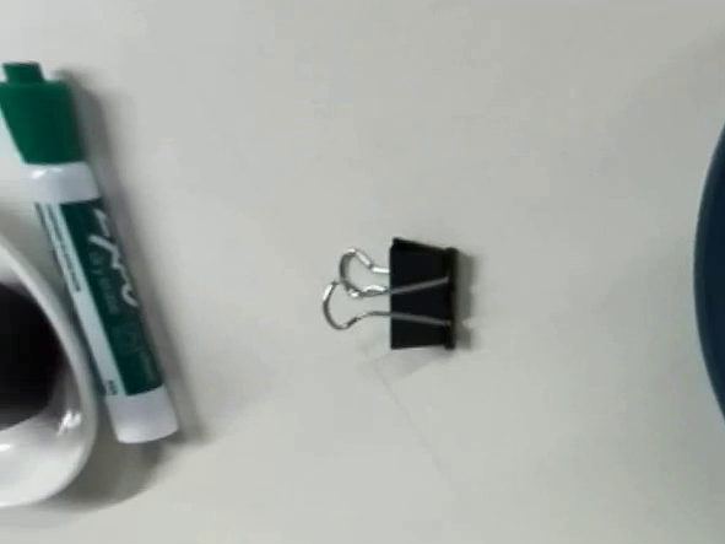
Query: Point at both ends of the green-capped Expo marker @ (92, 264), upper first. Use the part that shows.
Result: (21, 62) and (154, 442)
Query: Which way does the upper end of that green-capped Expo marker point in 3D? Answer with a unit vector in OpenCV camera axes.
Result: x=-0.17, y=-0.97, z=-0.19
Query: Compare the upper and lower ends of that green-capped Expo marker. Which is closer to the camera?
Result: upper
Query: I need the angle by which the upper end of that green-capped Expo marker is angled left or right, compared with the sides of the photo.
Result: 19° left
